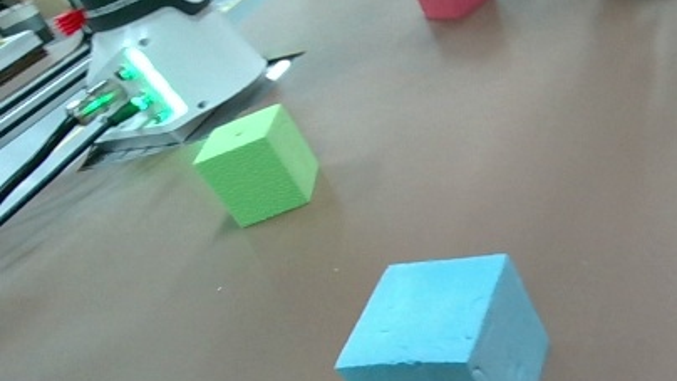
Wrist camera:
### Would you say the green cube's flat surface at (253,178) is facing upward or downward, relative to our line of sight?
down

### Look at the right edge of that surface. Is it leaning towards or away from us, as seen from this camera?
towards

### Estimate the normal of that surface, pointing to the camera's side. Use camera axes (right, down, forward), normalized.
(-0.13, 0.50, -0.86)

